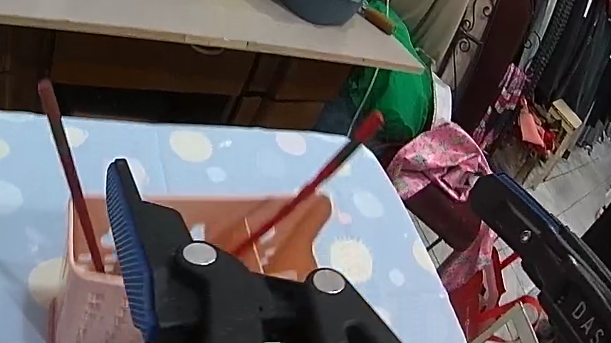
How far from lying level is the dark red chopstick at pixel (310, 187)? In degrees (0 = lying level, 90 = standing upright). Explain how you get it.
Ends: right (381, 114); left (233, 253)
Axis, left to right (right, down, forward): x=0.72, y=-0.66, z=-0.22
Up: x=0.42, y=-0.68, z=-0.59
Result: 62°
